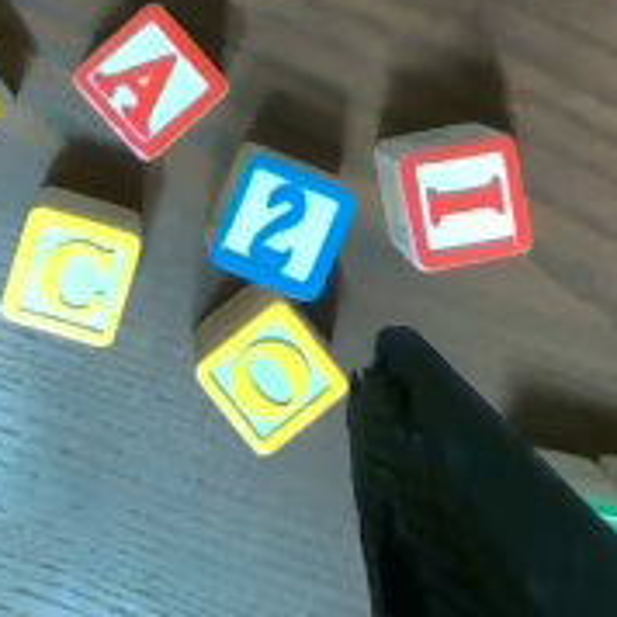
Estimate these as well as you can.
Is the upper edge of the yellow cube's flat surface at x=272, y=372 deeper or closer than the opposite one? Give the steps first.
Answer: Normal (right, down, forward): x=0.14, y=0.28, z=-0.95
Result: closer
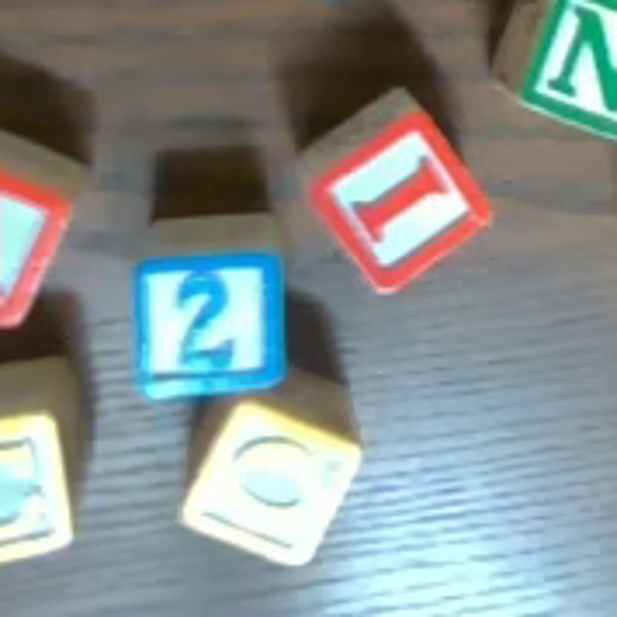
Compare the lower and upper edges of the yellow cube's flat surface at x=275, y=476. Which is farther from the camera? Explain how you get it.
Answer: Normal (right, down, forward): x=0.05, y=0.34, z=-0.94
Result: lower
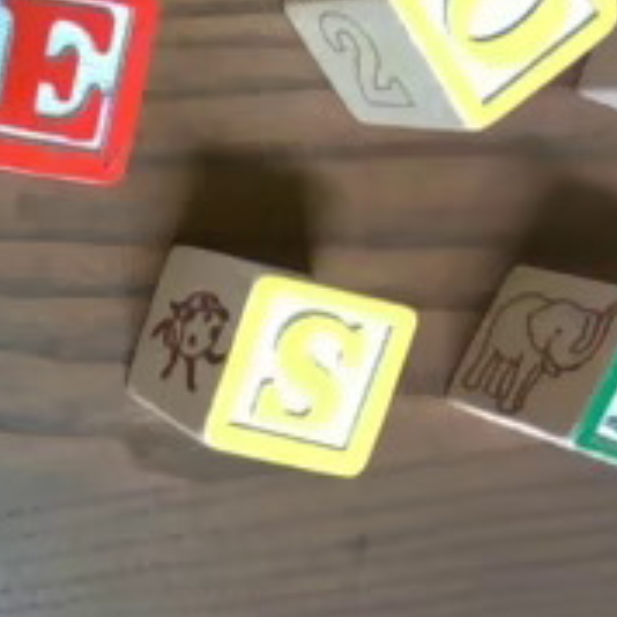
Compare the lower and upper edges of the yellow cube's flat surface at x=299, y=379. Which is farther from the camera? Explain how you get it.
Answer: Normal (right, down, forward): x=0.52, y=0.21, z=-0.83
Result: lower
